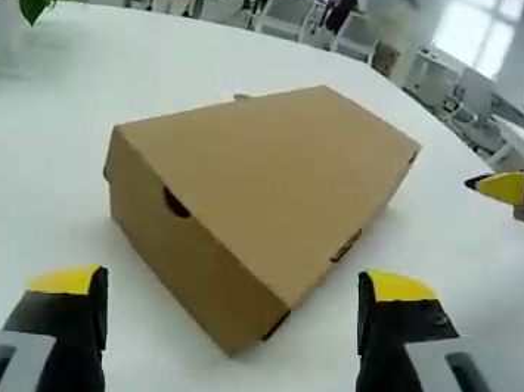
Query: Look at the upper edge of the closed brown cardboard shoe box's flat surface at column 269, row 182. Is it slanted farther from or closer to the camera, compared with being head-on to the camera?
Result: farther
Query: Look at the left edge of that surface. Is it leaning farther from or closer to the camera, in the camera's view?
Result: closer
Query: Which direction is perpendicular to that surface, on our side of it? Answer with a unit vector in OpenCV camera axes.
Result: [0.31, -0.71, -0.64]
